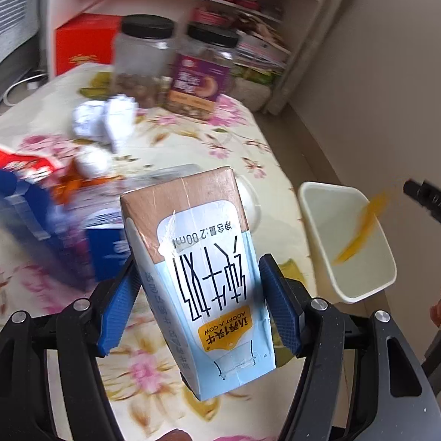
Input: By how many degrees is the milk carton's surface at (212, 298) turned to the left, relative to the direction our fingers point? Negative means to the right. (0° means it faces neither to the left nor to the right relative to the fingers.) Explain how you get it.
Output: Normal (right, down, forward): (0.41, 0.08, -0.91)
Fingers: (-0.09, -0.34, 0.94)
Result: -19
